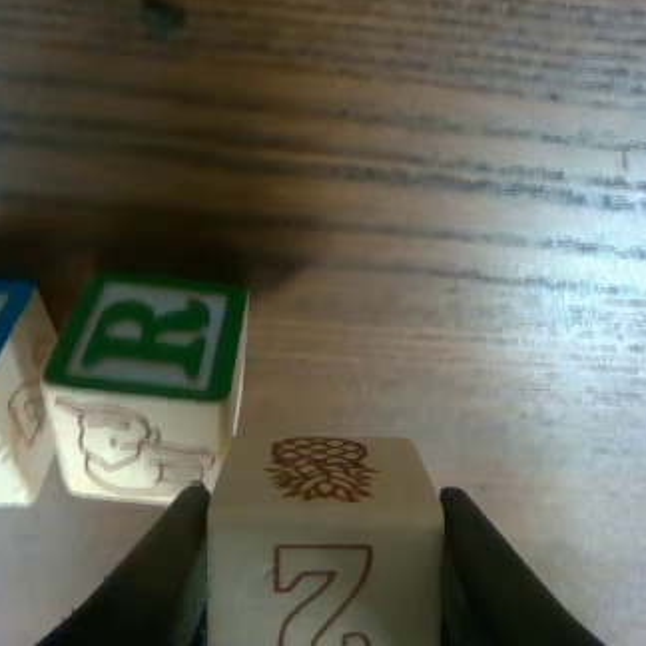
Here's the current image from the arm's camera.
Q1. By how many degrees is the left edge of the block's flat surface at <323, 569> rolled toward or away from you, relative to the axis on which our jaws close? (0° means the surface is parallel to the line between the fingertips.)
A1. 1 degree toward.

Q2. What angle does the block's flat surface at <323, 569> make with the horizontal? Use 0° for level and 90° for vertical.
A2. 26 degrees.

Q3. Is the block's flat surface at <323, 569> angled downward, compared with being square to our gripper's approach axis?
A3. No.

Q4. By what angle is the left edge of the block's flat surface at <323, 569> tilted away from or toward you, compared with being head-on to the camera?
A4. 1 degree toward.

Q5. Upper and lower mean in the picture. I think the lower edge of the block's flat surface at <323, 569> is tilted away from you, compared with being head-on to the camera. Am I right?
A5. Yes.

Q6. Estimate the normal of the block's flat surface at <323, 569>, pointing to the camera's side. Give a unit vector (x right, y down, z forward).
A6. [0.02, 0.30, -0.95]

